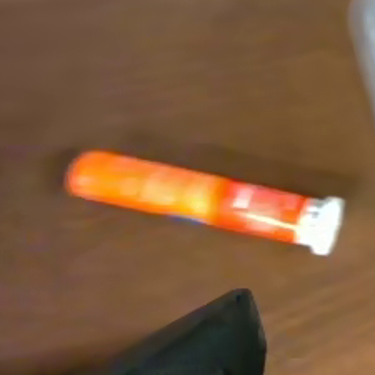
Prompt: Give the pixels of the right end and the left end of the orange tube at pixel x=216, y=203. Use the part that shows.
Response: x=339, y=231 and x=67, y=168

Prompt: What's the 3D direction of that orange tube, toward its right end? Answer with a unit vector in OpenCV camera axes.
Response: [0.89, 0.27, -0.37]

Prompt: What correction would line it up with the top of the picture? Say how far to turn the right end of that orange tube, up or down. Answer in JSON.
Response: {"turn": "up", "degrees": 13}

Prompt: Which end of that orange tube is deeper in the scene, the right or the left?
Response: The left end.

